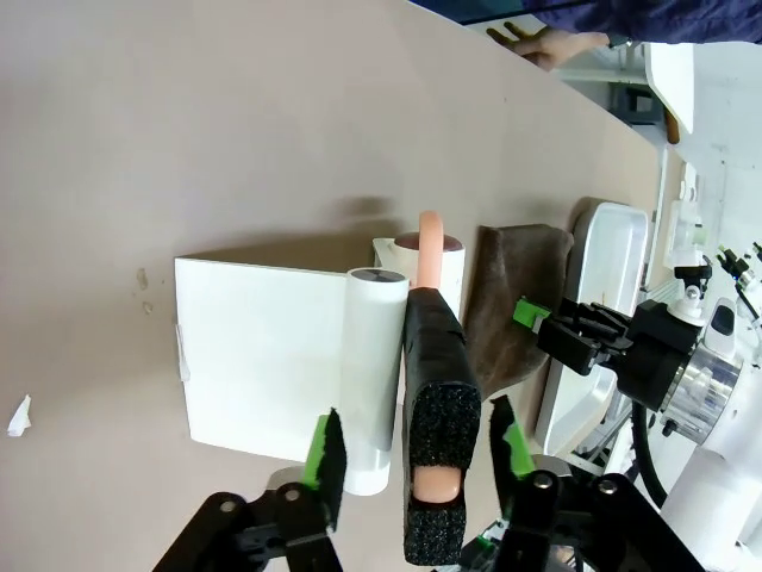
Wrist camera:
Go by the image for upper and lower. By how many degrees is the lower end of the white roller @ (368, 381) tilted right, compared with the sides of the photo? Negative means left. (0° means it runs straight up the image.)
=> -1
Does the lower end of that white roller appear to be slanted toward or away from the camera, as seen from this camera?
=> Away.
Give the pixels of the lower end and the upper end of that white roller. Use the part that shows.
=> (367, 495) and (370, 268)
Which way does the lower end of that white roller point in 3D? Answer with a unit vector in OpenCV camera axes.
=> x=-0.02, y=0.97, z=0.24
